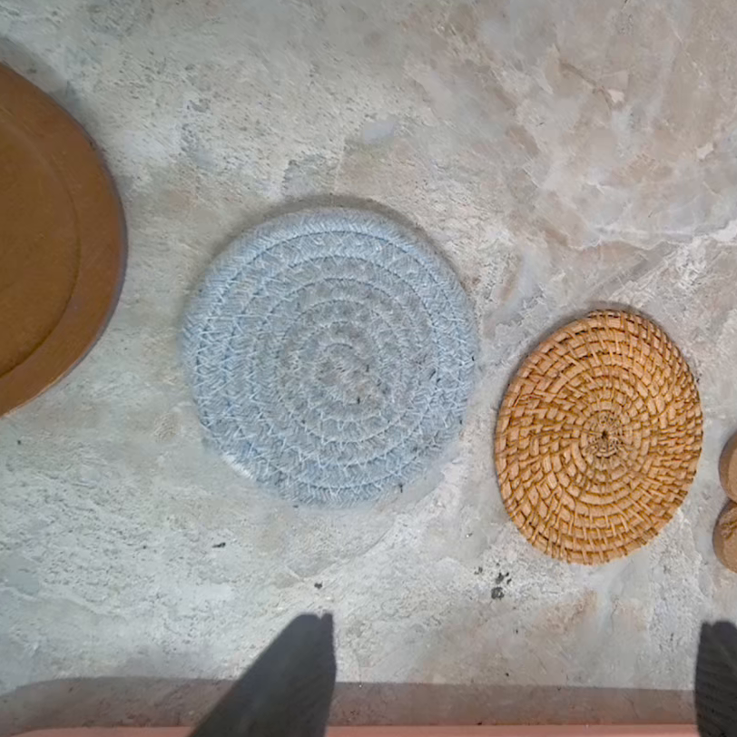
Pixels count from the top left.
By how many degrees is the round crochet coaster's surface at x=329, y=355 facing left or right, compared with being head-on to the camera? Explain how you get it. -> Normal (right, down, forward): x=0.15, y=0.17, z=-0.97
Result: 5° right
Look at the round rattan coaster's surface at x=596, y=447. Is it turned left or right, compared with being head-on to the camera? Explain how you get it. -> Normal (right, down, forward): x=0.14, y=0.16, z=-0.98
Result: right
